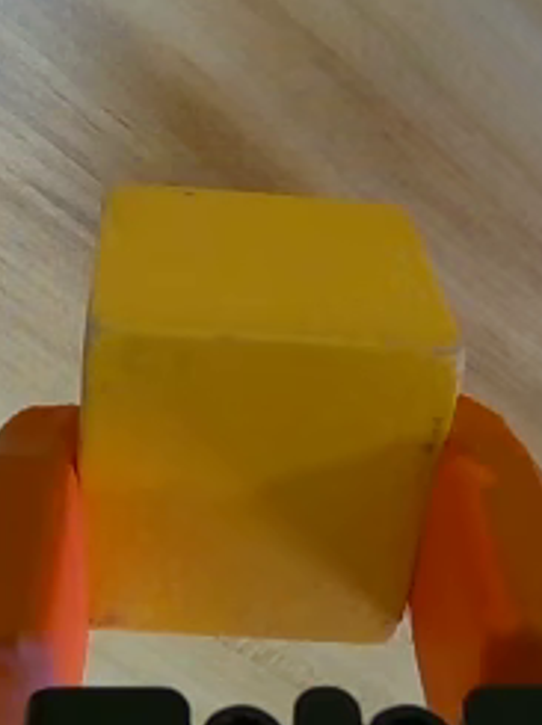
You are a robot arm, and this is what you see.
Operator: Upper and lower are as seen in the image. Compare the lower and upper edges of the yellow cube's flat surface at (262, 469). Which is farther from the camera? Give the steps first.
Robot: Normal (right, down, forward): [0.03, 0.54, -0.84]
Result: Lower.
